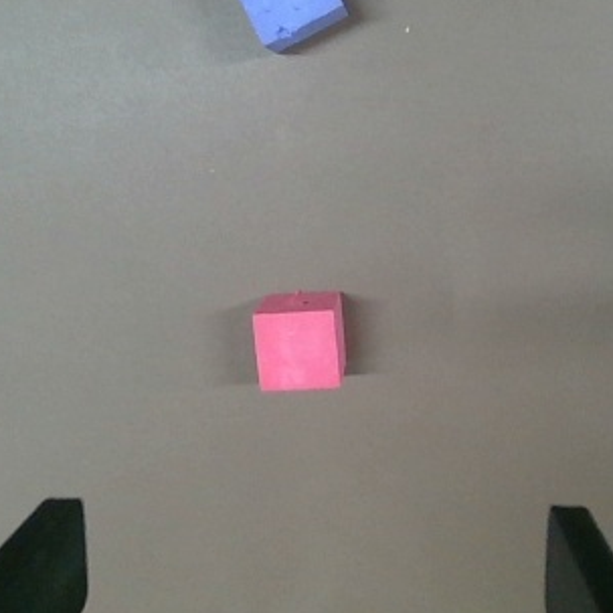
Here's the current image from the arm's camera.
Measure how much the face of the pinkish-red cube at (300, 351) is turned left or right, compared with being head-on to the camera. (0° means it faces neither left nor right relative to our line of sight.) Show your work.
Normal (right, down, forward): x=-0.12, y=0.28, z=-0.95
Result: Left by 8°.

